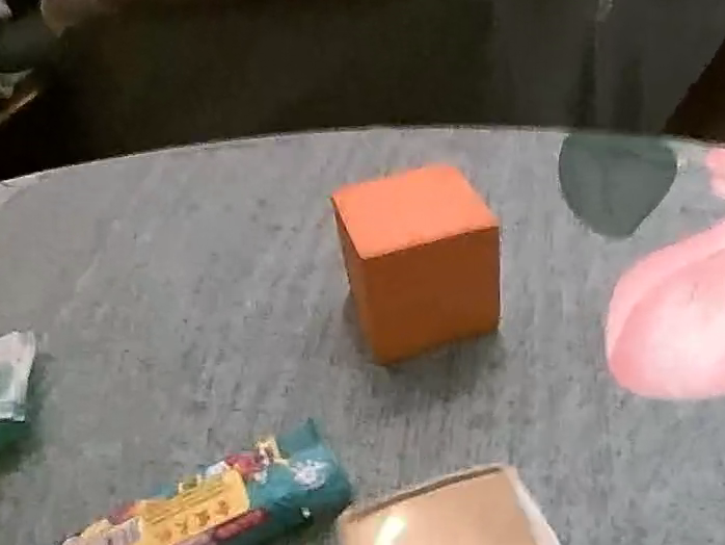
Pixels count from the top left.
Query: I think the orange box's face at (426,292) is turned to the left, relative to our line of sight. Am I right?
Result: no
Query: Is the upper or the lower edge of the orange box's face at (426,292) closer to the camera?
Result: upper
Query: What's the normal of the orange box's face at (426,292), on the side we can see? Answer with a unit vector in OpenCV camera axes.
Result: [0.22, 0.56, -0.80]
